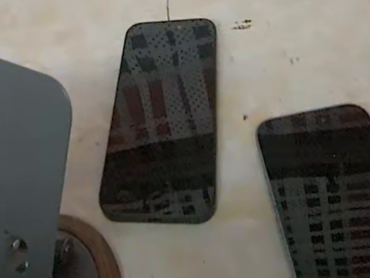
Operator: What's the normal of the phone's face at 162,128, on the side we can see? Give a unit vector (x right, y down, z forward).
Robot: (-0.14, -0.60, -0.79)
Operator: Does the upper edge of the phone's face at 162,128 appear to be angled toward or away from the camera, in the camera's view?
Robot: away from the camera
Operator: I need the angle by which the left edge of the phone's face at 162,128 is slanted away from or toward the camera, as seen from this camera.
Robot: away from the camera by 11°
